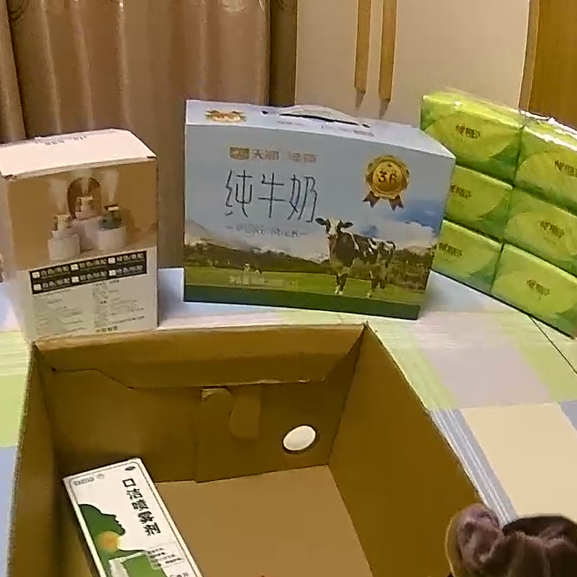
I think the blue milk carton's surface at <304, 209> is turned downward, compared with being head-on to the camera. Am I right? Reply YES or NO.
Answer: YES
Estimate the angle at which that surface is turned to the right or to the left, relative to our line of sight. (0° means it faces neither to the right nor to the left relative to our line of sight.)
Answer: 10 deg right
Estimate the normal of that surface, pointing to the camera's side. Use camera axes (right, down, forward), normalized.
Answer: [0.13, 0.46, -0.88]
